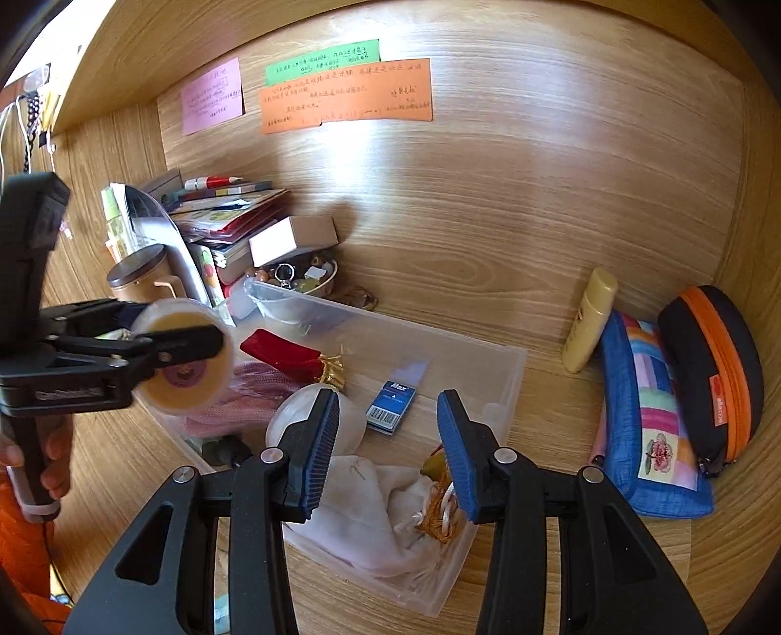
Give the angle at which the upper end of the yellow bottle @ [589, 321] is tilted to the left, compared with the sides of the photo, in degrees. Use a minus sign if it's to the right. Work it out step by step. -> Ends: upper [606, 269]; lower [568, 371]
Result: -20
